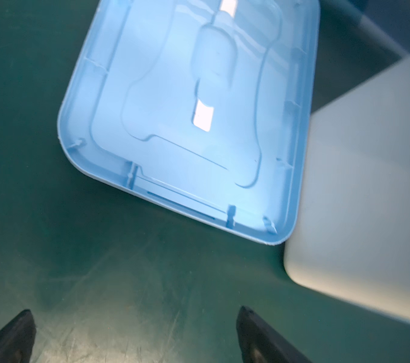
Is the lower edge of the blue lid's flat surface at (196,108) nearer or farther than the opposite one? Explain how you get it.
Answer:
Normal (right, down, forward): x=0.57, y=-0.17, z=-0.80
Result: Nearer.
